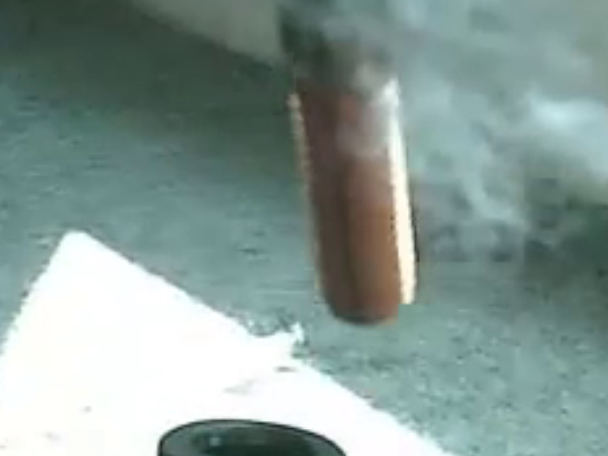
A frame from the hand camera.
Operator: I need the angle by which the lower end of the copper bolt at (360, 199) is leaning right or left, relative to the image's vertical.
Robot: Right by 7°
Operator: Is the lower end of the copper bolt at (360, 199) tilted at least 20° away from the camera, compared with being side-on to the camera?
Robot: Yes
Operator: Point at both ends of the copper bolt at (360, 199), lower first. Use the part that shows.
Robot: (375, 322) and (345, 73)
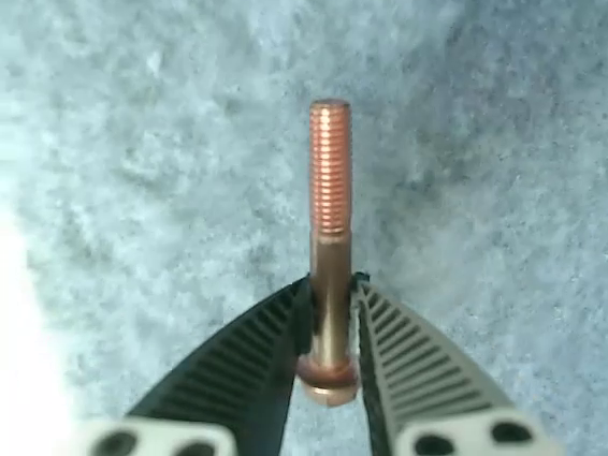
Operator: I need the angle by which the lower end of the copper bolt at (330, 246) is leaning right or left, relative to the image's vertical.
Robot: 0°
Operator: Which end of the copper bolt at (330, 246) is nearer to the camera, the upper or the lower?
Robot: Upper
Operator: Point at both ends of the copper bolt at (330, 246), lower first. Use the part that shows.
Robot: (330, 405) and (331, 99)
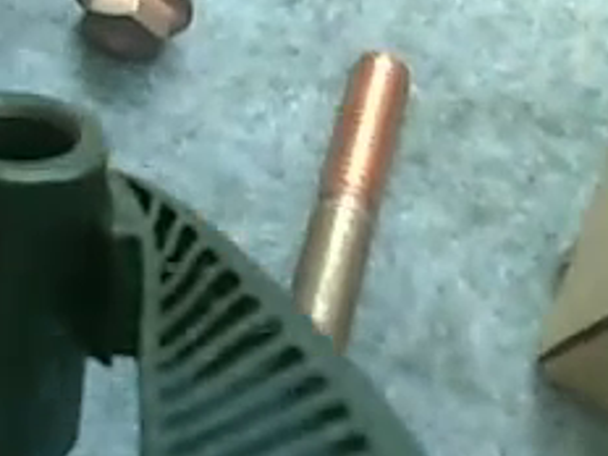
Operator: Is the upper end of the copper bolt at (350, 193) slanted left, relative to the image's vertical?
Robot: No
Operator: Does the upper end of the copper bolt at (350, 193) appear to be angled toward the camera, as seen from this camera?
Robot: No
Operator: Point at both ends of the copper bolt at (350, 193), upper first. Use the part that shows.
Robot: (387, 53) and (311, 338)
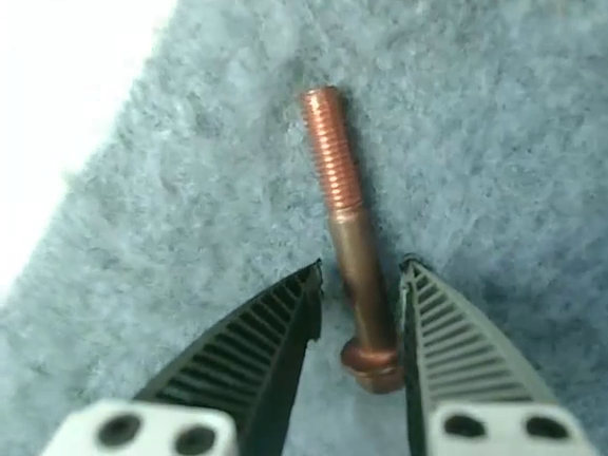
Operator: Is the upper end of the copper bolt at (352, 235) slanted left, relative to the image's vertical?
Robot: Yes
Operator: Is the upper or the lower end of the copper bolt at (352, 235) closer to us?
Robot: Upper
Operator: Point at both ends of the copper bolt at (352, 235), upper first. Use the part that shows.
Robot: (321, 87) and (384, 392)
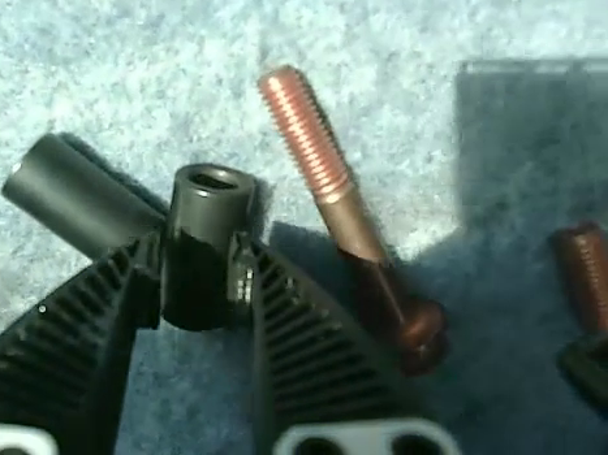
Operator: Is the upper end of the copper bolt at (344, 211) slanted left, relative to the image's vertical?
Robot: Yes
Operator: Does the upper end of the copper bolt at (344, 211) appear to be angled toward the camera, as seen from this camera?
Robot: Yes
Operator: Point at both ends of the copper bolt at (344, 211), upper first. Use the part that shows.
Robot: (276, 68) and (420, 372)
